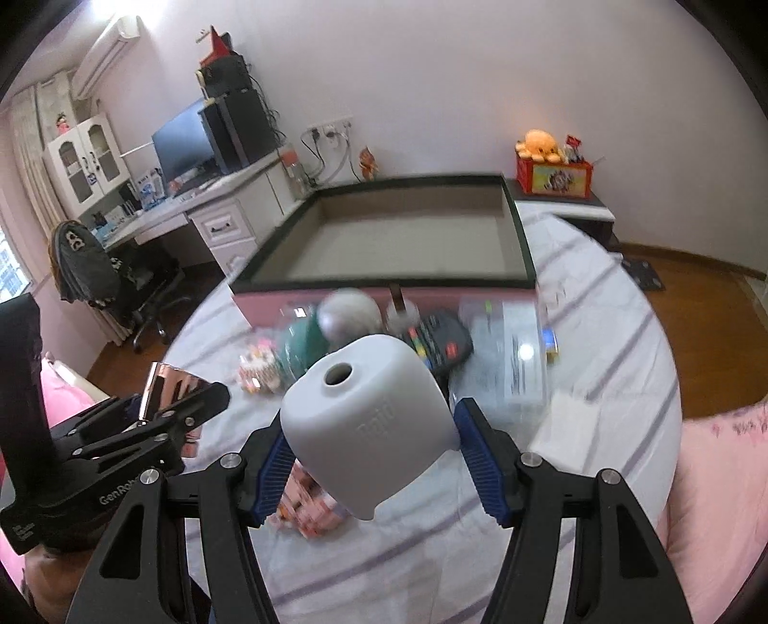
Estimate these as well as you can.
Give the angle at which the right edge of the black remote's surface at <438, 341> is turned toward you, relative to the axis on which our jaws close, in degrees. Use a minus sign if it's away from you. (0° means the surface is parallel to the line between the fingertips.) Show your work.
Normal (right, down, forward): x=-0.45, y=-0.64, z=-0.62
Line between the fingertips: x=1.00, y=0.00, z=0.02
Result: 28
